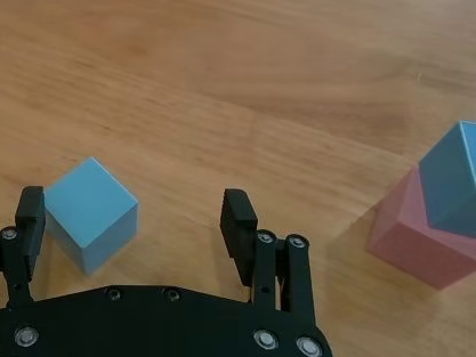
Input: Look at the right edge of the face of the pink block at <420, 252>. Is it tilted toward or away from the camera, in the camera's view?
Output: Toward.
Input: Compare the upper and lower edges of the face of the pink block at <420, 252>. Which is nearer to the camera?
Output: Upper.
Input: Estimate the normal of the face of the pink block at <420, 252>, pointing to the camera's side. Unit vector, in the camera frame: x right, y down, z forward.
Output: [-0.44, 0.71, -0.55]
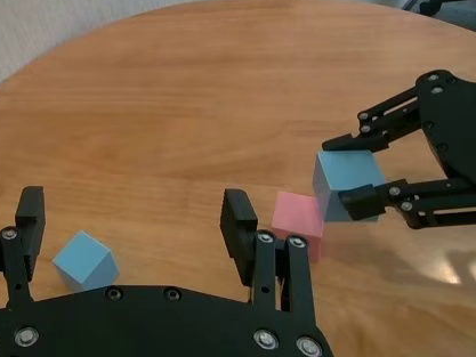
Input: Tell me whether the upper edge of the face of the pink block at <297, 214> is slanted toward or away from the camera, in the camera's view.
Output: Away.
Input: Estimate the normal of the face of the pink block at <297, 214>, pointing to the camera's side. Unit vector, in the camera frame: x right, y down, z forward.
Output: [-0.02, -0.65, -0.76]
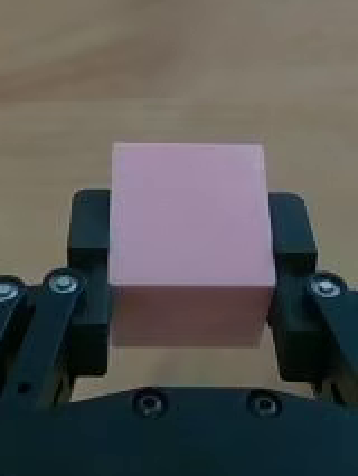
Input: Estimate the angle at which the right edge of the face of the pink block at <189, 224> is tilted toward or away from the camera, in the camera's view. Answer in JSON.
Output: {"direction": "away", "degrees": 3}
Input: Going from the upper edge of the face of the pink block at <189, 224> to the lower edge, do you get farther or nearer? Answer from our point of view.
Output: Nearer.
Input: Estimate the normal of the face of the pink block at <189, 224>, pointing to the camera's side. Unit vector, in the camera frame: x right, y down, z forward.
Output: [0.03, -0.56, -0.83]
